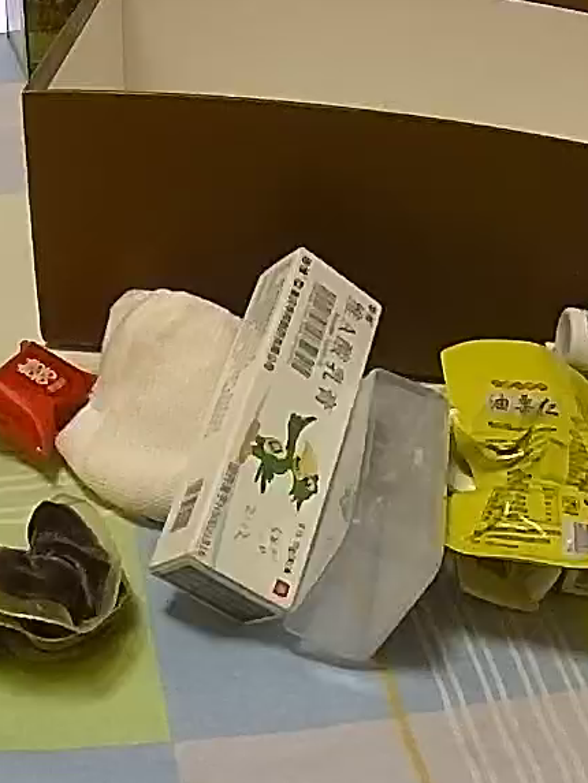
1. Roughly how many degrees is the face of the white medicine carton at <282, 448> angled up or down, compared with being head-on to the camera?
20° up.
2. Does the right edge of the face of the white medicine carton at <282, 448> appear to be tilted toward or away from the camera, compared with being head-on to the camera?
Away from the camera.
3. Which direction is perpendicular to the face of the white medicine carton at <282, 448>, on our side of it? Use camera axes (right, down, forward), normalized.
x=0.57, y=-0.32, z=-0.75
